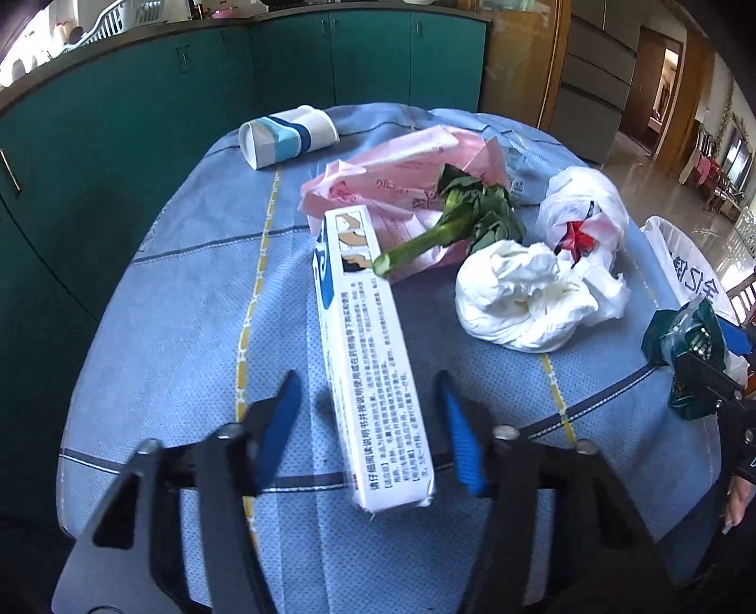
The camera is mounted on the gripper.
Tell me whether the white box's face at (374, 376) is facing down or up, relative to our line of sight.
up

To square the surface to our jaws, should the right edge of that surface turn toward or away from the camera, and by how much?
turn it 1 deg away from the camera

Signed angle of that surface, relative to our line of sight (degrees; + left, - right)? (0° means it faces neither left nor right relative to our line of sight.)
-1

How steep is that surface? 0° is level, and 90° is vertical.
2 deg

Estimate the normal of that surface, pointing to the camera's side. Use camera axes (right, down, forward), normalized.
(0.02, -0.55, -0.84)

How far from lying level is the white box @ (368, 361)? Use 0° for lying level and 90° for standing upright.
1 deg

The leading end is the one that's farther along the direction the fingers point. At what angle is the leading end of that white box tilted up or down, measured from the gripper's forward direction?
40 deg up

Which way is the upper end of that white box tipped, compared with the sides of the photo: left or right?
left

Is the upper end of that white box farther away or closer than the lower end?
farther away

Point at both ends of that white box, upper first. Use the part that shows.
(337, 208) and (400, 510)

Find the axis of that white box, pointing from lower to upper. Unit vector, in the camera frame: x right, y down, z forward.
(-0.20, -0.82, 0.54)

